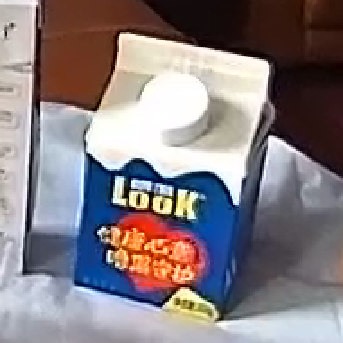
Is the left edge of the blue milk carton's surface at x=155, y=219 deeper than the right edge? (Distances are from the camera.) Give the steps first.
Normal (right, down, forward): x=-0.25, y=0.39, z=-0.89
Result: Yep
